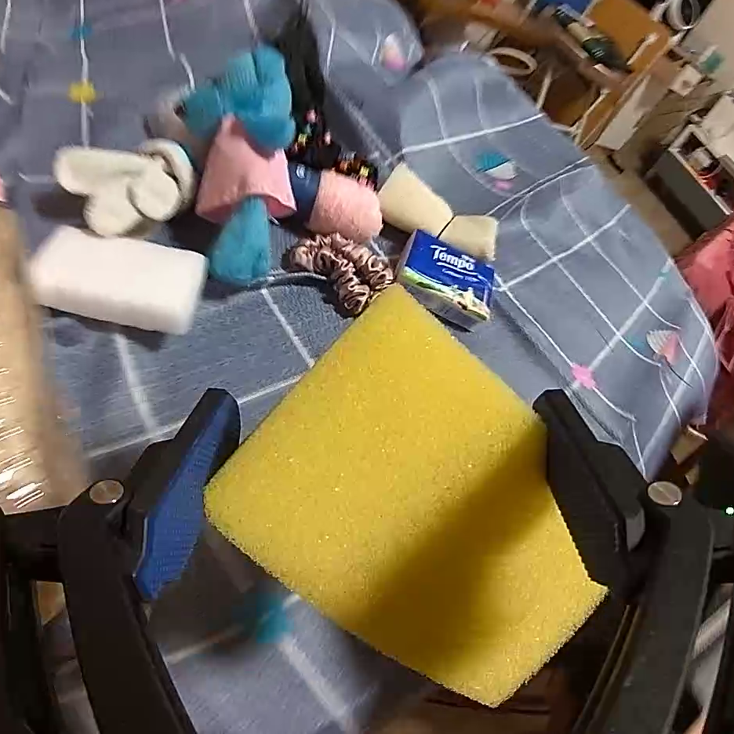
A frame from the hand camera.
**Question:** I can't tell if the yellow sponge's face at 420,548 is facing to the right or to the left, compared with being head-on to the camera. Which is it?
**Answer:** right

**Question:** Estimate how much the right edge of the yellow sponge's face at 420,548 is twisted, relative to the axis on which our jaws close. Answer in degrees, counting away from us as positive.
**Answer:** 10

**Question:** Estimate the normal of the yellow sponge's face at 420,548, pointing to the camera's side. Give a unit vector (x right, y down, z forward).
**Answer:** x=0.16, y=-0.16, z=-0.97

